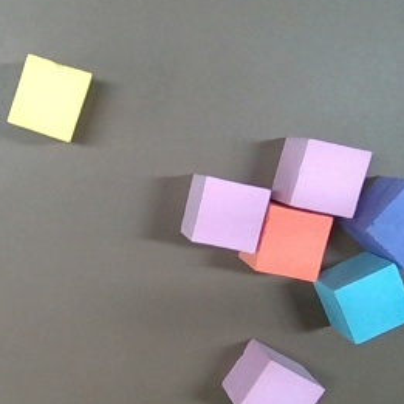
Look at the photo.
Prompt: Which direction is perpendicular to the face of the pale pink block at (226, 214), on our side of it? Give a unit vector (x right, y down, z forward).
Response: (0.21, 0.11, -0.97)

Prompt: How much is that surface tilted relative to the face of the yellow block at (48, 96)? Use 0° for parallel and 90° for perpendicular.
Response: 1 deg

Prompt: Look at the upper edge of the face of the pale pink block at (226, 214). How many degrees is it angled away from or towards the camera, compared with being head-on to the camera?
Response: 8 deg towards

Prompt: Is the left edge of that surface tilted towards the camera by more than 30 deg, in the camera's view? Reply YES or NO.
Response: NO

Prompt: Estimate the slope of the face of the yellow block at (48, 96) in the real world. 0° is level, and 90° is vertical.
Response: 0 deg

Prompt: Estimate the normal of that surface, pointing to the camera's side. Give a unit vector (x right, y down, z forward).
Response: (0.20, 0.11, -0.97)

